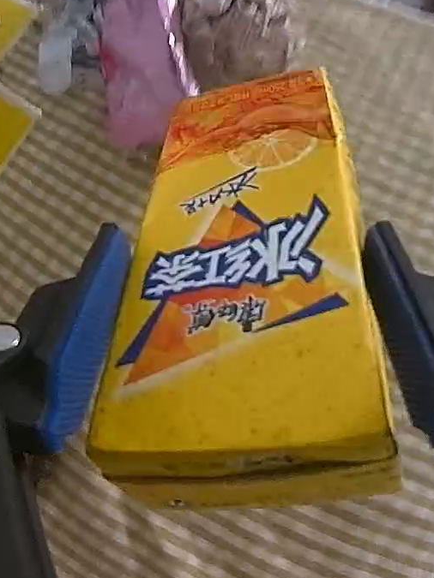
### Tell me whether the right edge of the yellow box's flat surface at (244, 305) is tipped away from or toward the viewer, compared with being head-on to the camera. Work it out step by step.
Normal (right, down, forward): x=-0.29, y=-0.60, z=-0.75
Result: toward

